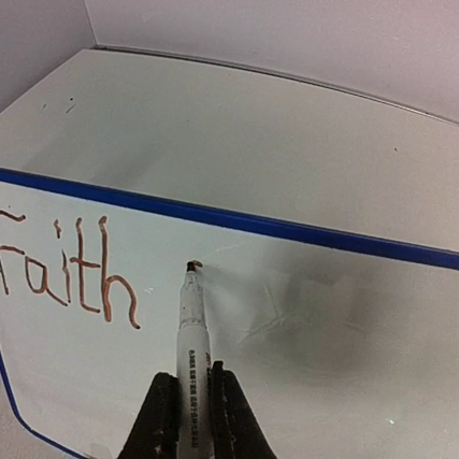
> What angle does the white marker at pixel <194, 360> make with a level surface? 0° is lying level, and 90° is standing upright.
29°.
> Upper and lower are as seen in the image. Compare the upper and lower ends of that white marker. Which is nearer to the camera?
The lower end.
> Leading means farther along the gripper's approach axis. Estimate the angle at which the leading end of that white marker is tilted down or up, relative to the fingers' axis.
Down by 7°.
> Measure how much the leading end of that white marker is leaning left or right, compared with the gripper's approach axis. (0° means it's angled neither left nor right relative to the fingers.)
Left by 1°.
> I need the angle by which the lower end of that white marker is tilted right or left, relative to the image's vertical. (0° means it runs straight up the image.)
Right by 2°.
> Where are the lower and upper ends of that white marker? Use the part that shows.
<196, 458> and <191, 261>
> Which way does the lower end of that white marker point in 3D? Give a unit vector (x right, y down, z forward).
[0.11, 0.40, -0.91]
